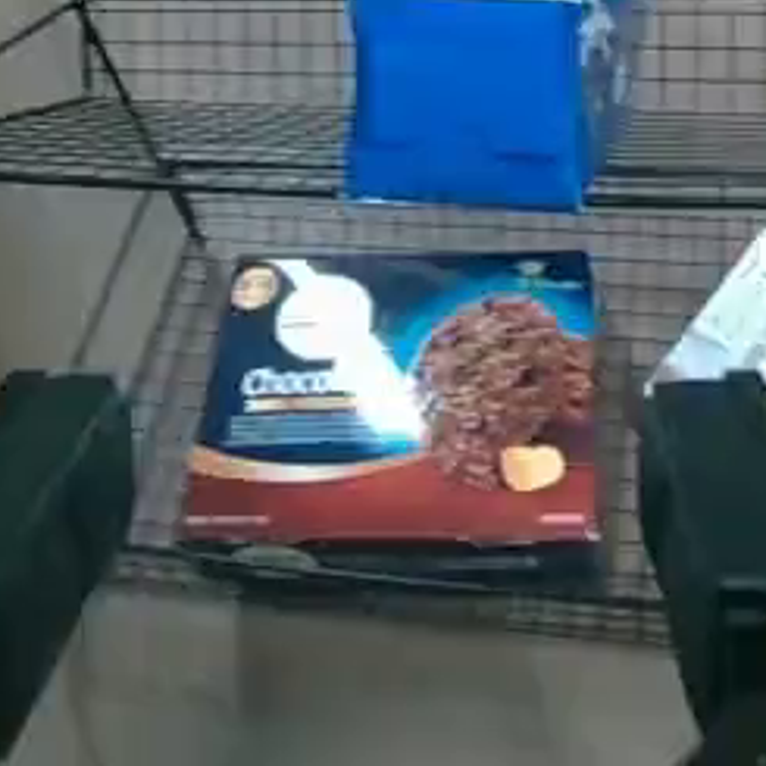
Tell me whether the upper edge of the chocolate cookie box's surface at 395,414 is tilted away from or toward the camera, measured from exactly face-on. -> away
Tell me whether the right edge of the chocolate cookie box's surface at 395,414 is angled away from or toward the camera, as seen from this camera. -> toward
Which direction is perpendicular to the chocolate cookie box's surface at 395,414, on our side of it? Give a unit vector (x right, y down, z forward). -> x=-0.20, y=-0.49, z=-0.85
